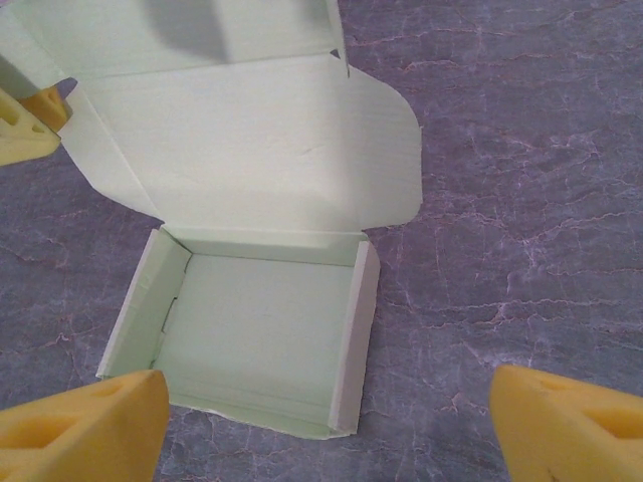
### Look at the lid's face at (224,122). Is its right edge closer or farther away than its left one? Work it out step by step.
Normal (right, down, forward): x=-0.29, y=0.72, z=-0.63
Result: closer

